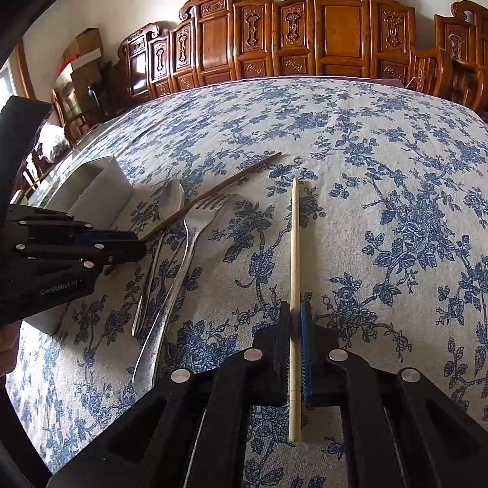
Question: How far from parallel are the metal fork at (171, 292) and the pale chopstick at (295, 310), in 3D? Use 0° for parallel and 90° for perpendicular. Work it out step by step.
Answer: Ends: upper (215, 190); lower (143, 398)
Axis, lower to upper (right, down, forward): x=0.26, y=-0.82, z=0.51
Other ends: upper (295, 177); lower (295, 441)
Other axis, lower to upper: x=0.13, y=-0.81, z=0.58
Result: 9 degrees

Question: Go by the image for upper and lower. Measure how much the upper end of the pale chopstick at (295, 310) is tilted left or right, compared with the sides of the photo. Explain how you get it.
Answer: Ends: upper (295, 177); lower (295, 441)
Result: 0 degrees

